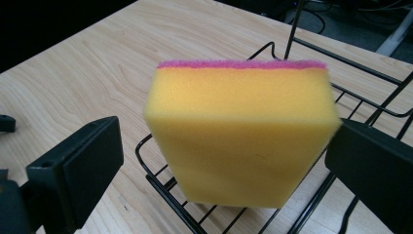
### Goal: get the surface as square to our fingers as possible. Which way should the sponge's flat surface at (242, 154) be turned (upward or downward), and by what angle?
turn it 35° upward

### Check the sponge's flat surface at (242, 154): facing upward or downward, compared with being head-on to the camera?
downward

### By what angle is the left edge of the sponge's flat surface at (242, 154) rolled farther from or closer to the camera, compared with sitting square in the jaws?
6° farther from the camera

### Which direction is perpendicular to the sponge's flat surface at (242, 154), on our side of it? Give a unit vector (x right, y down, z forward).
[-0.11, 0.79, -0.60]

